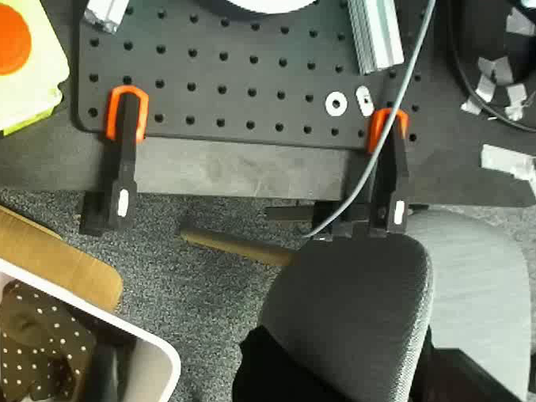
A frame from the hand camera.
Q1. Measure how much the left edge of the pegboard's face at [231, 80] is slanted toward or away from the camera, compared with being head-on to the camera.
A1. 21° toward the camera.

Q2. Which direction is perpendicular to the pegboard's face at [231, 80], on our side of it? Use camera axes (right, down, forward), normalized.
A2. [0.42, -0.01, -0.91]

